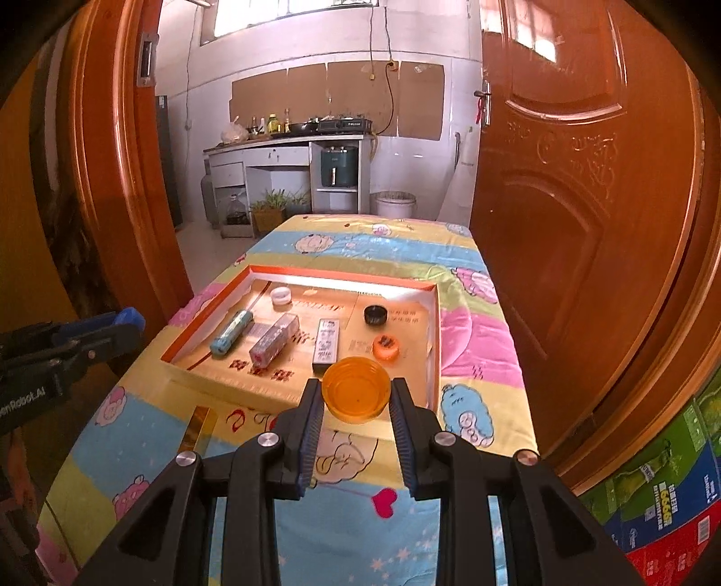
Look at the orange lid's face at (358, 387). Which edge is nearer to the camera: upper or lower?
The lower edge.
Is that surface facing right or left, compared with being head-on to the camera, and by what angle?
2 degrees left.
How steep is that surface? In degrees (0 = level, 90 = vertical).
19 degrees.
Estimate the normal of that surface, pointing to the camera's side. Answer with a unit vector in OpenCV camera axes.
x=-0.03, y=-0.61, z=-0.79
